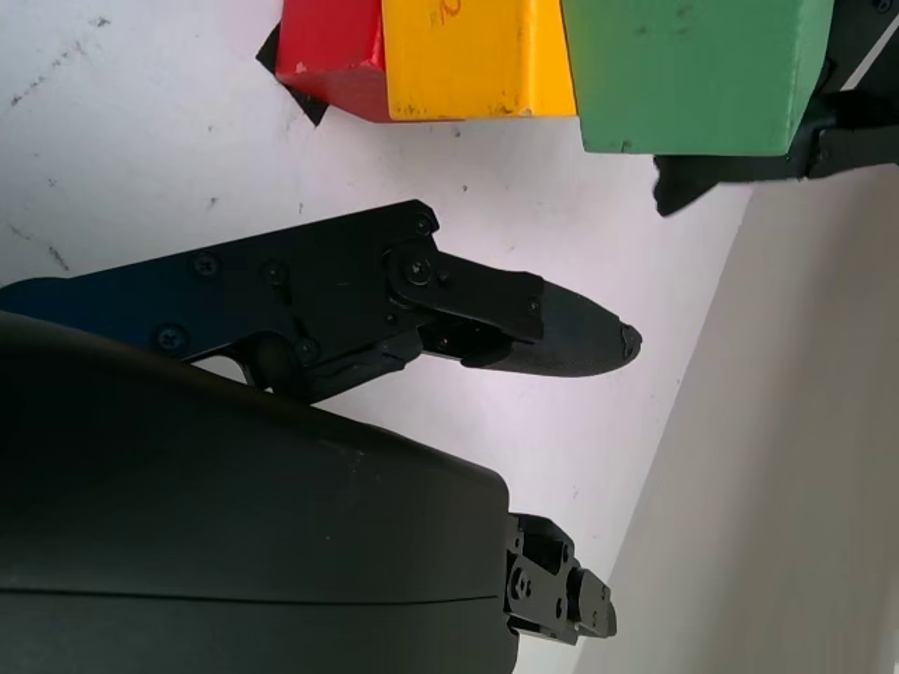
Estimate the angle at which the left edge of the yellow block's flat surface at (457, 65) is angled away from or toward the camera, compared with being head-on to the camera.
away by 40 degrees

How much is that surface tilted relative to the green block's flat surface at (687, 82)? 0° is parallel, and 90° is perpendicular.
20 degrees

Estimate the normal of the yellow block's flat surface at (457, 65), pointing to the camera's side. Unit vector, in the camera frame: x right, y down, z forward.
[-0.65, 0.32, -0.69]

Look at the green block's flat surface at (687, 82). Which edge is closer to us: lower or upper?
upper

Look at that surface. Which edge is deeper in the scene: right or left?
left

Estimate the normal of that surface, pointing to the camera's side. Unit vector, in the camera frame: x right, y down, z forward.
[-0.53, 0.63, -0.57]

